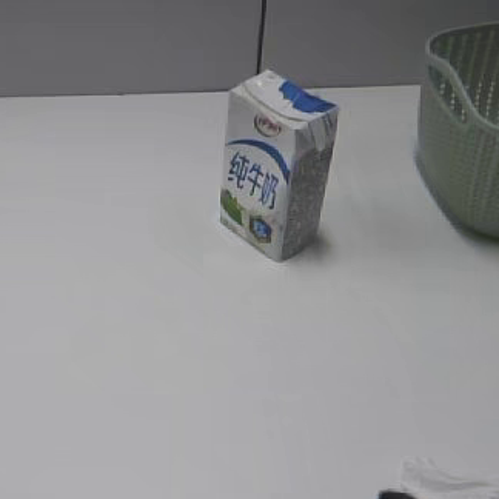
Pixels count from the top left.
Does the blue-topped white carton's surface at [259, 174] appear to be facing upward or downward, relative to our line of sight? down
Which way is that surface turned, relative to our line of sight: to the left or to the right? left
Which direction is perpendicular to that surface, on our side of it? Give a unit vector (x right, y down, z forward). [-0.72, 0.36, -0.60]
